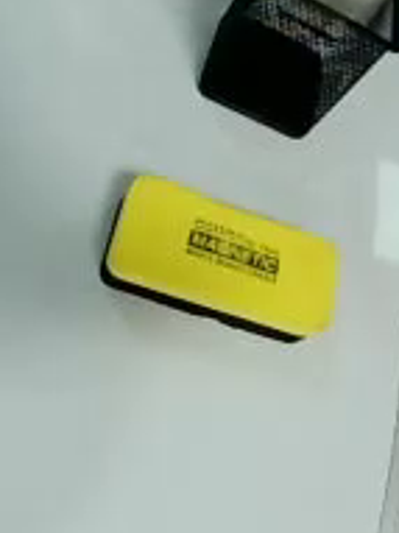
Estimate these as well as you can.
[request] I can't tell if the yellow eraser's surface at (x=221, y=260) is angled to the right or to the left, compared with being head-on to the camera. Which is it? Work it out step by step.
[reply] Normal (right, down, forward): [0.28, -0.30, -0.91]
Result: right
